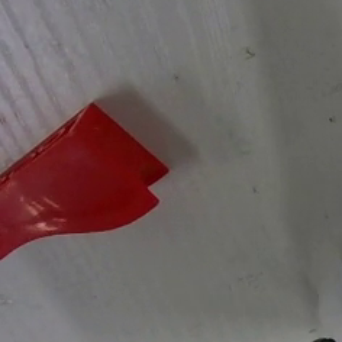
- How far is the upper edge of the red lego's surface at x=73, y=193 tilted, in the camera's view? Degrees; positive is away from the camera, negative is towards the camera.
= -26
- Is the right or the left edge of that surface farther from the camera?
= Left.
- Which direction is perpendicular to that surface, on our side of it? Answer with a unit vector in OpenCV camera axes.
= x=-0.15, y=0.38, z=-0.91
